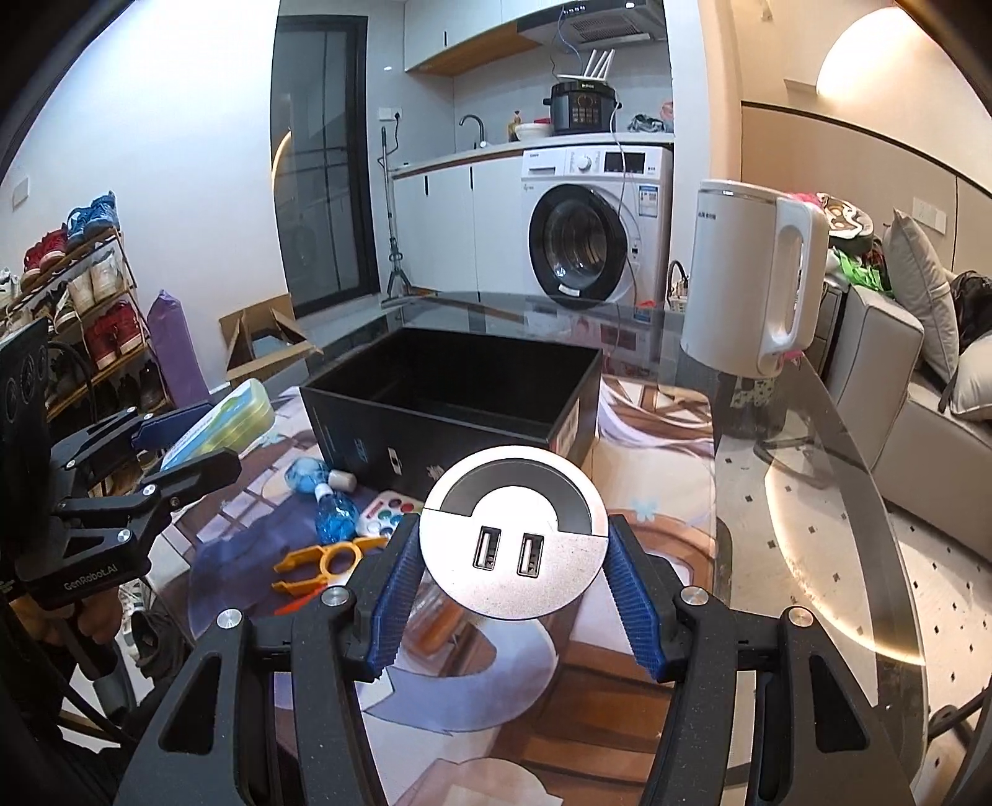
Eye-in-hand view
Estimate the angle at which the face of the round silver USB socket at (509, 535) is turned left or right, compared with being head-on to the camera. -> 0°
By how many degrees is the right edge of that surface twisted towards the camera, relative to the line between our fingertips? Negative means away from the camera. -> 0
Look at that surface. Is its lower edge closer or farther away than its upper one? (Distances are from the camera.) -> closer
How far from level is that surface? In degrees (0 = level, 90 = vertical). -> 16°
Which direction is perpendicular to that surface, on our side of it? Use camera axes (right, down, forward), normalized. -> [-0.03, -0.69, -0.72]
